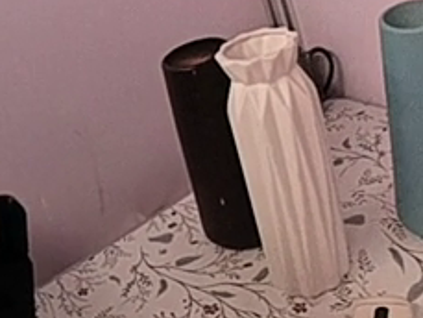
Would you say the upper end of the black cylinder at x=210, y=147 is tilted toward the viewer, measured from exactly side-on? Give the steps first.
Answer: Ends: upper x=180, y=44; lower x=235, y=252
Axis, lower to upper (right, down, forward): x=-0.23, y=-0.87, z=-0.44
Result: yes
